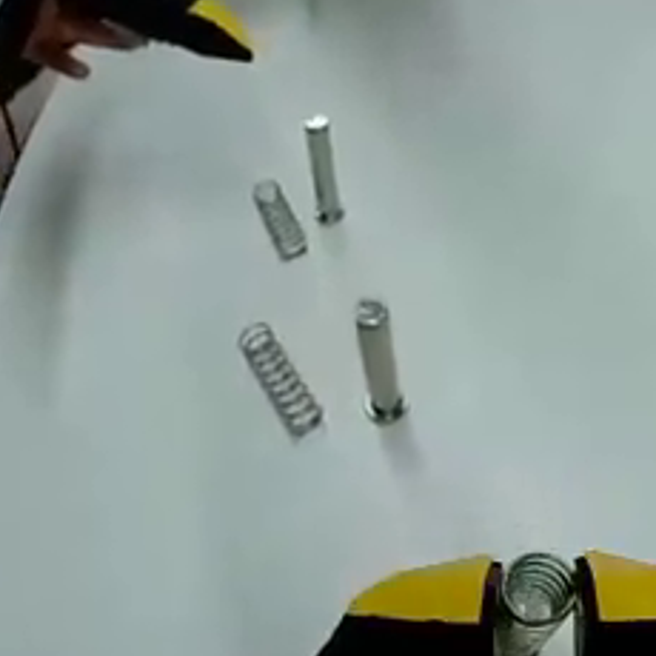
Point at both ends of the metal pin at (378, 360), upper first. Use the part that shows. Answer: (369, 299) and (388, 421)
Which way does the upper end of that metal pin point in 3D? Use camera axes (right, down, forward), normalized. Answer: (-0.15, -0.65, -0.74)
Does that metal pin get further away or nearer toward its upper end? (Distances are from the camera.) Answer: nearer
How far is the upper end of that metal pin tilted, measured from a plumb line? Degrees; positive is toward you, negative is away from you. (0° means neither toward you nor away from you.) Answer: 0
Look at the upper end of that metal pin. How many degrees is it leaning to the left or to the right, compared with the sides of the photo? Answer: 9 degrees left
